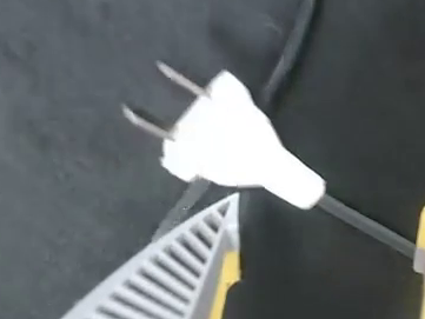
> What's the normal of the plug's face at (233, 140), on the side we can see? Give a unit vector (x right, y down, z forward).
[0.00, 0.24, -0.97]
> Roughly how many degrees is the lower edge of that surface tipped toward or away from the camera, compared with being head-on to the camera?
12 degrees away from the camera
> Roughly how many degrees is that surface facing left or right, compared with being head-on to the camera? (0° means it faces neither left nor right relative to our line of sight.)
2 degrees right
